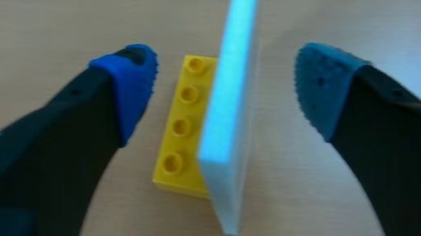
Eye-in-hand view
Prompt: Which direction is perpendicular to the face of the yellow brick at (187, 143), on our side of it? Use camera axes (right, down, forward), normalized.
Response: (-0.05, -0.36, -0.93)

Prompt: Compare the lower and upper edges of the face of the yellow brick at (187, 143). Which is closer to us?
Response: The lower edge.

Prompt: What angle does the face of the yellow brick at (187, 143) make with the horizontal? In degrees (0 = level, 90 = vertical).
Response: 2 degrees.

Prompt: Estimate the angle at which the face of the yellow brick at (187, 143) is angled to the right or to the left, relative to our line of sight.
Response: 7 degrees to the left.

